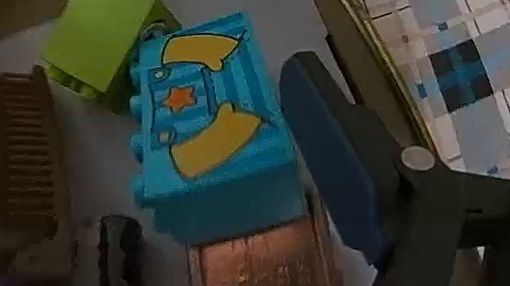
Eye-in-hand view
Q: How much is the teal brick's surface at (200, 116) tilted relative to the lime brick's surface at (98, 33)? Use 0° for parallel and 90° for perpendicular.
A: 28 degrees
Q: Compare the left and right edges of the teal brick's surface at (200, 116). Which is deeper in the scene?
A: left
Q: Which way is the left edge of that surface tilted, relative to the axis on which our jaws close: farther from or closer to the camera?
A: farther
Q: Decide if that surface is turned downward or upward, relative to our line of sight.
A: up
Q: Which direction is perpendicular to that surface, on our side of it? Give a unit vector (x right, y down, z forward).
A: x=-0.18, y=-0.54, z=-0.82
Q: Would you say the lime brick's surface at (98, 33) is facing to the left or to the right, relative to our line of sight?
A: left
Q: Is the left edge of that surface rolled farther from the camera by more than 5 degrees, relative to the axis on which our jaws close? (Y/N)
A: Y
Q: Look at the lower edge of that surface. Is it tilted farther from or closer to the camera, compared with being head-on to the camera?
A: closer
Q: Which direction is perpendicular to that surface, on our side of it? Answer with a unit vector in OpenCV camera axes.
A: x=-0.07, y=-0.11, z=-0.99
